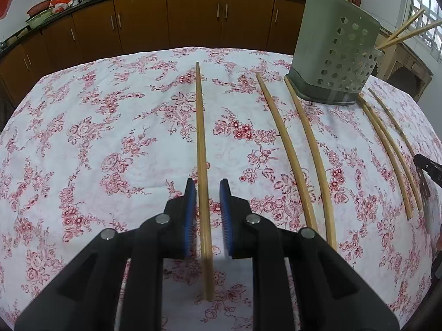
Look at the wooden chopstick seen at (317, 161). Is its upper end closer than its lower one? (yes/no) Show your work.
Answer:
Ends: upper (285, 75); lower (333, 250)
Axis, lower to upper (right, down, forward): (0.04, -0.86, 0.52)
Result: No
